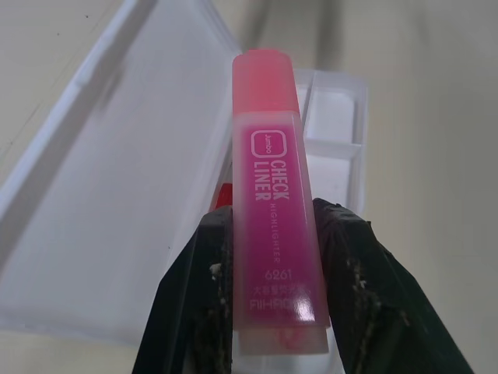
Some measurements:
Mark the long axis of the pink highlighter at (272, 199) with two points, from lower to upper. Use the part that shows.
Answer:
(277, 355) and (267, 48)
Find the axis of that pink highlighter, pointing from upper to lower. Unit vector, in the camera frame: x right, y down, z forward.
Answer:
x=-0.01, y=0.86, z=-0.51
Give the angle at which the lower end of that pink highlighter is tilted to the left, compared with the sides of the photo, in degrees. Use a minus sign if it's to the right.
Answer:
-2
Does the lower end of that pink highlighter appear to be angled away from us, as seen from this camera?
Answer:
no
